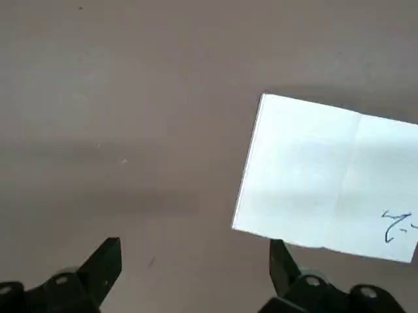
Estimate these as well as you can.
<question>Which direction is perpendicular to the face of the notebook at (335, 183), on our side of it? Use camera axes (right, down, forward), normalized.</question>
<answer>x=-0.04, y=0.17, z=-0.98</answer>
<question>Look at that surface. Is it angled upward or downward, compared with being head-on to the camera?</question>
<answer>Down</answer>
